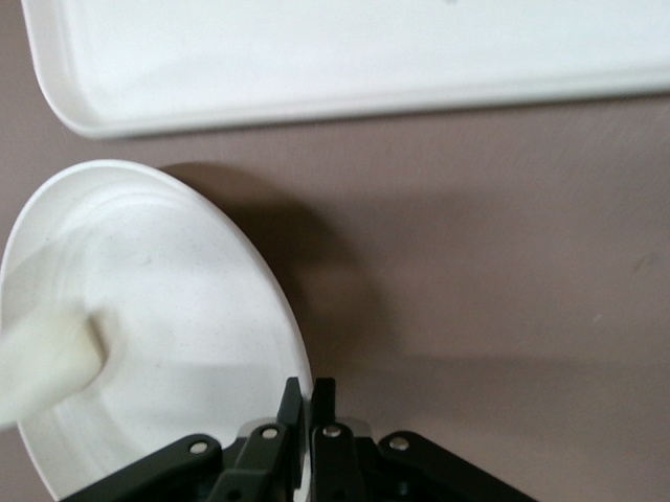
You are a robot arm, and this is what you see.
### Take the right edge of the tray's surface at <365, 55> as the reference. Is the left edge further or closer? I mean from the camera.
Further.

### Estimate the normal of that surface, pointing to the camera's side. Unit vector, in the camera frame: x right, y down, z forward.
(-0.35, 0.13, -0.93)

